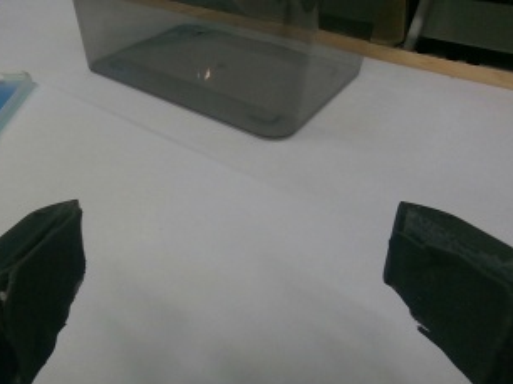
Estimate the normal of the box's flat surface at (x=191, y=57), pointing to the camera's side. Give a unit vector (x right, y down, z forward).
x=-0.52, y=0.54, z=-0.66

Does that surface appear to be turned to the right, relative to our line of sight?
no

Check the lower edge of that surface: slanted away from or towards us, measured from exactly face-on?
away from us

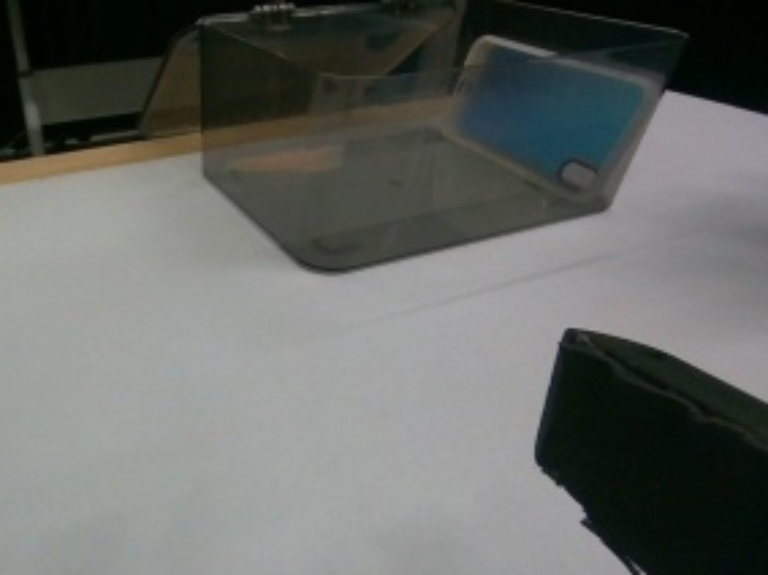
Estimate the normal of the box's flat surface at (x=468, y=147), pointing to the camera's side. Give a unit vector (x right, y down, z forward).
x=0.58, y=0.52, z=-0.63

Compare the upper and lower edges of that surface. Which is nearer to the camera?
the upper edge

